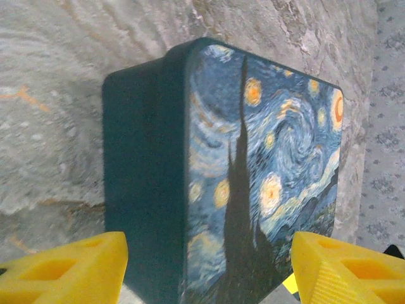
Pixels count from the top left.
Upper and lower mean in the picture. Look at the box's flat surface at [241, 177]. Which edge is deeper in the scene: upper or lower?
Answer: Lower
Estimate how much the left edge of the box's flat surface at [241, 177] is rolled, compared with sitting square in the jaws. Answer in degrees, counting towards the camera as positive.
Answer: 45
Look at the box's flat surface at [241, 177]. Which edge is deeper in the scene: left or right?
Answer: Right
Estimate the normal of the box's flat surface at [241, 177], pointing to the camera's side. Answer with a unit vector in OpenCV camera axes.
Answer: x=0.69, y=0.10, z=-0.72
